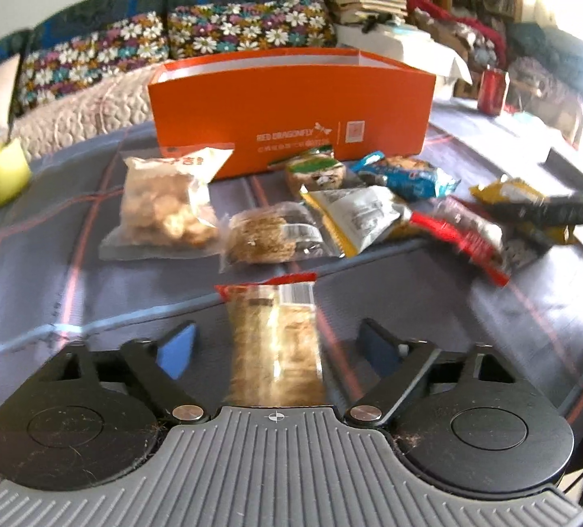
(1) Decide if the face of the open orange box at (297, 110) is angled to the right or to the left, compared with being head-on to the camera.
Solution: right
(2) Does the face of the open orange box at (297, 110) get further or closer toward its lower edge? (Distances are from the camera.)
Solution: further
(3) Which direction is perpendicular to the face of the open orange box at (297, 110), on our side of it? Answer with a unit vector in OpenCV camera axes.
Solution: (0.31, 0.69, -0.66)
